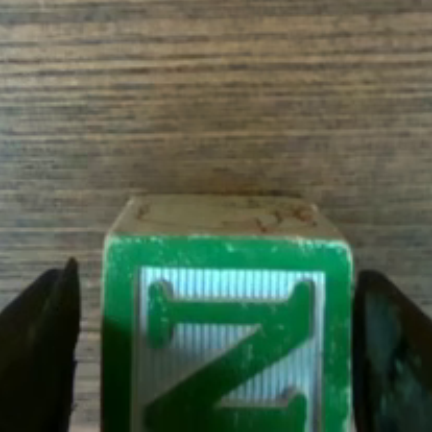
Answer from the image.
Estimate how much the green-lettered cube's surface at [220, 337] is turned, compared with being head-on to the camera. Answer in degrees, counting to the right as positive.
3
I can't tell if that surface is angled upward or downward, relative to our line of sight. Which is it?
Down.
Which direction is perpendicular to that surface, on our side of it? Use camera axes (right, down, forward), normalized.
[0.05, 0.20, -0.98]
